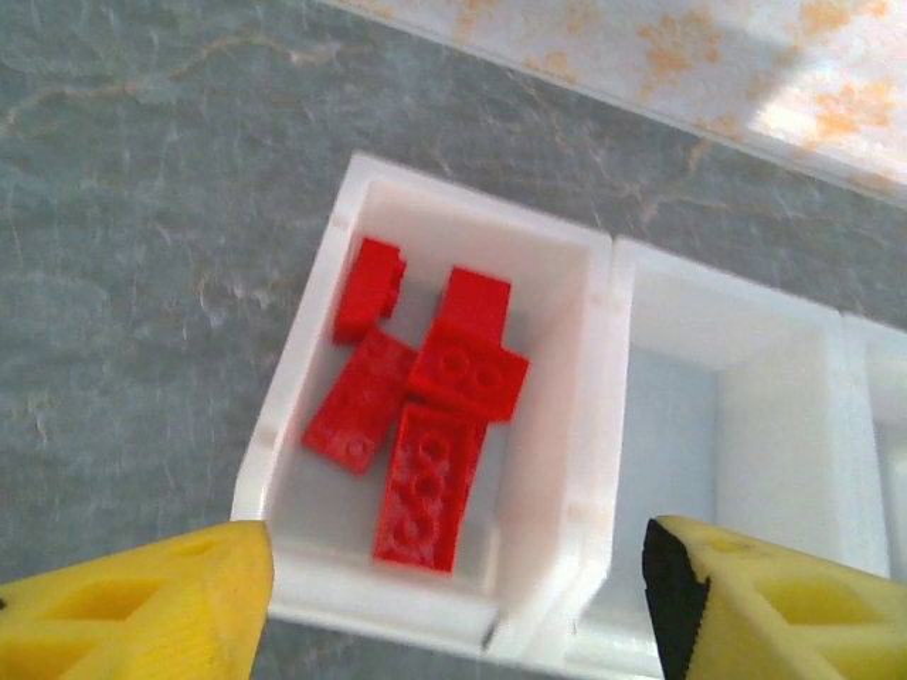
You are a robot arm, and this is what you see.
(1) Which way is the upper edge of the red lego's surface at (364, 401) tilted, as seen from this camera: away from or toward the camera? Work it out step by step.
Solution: Normal (right, down, forward): (0.22, -0.29, -0.93)
Result: Away from the camera
